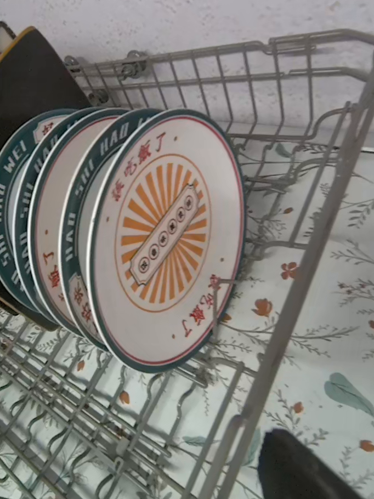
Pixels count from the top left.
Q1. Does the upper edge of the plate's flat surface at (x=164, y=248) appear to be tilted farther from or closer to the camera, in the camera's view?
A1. Closer

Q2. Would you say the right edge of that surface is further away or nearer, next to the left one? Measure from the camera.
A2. Further away

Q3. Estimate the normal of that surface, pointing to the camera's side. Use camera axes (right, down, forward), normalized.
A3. x=0.81, y=0.17, z=-0.57

